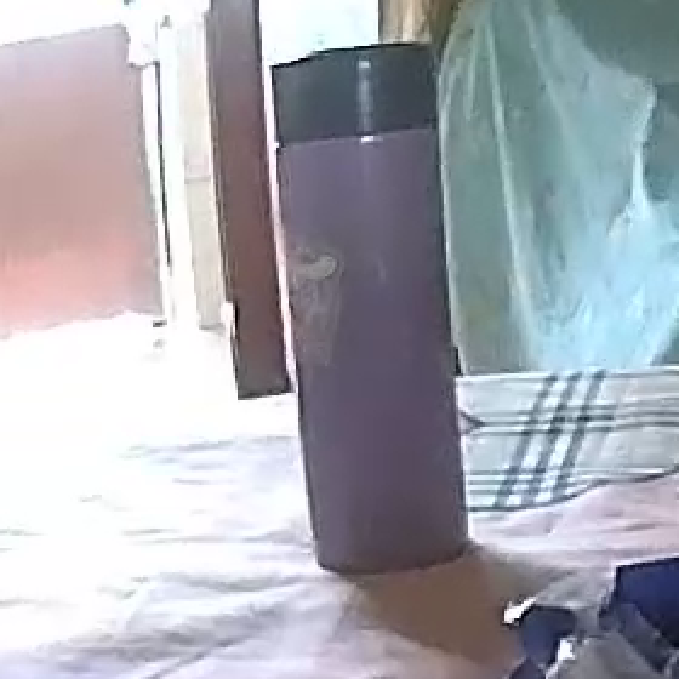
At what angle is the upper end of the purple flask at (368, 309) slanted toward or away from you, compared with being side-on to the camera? 5 degrees toward
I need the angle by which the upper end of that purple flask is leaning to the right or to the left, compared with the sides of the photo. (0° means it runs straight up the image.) 4 degrees left
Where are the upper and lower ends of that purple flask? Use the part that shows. (354, 47) and (392, 571)
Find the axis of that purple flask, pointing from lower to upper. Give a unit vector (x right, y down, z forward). [-0.10, -0.99, -0.10]
